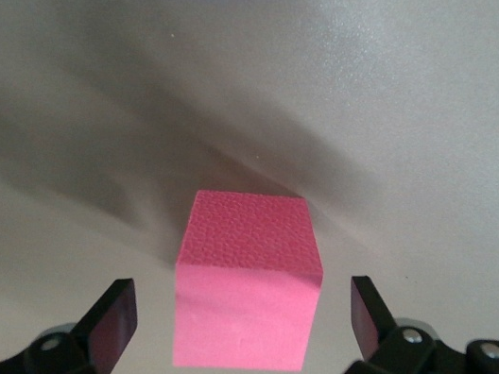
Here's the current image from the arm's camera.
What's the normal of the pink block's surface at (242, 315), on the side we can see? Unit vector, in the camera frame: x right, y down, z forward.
[-0.02, 0.46, -0.89]
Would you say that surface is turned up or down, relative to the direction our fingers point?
down
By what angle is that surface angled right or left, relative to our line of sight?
2° left
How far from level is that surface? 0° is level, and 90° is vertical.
2°
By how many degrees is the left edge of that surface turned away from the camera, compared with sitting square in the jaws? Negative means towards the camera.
-1
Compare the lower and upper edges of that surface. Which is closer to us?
upper
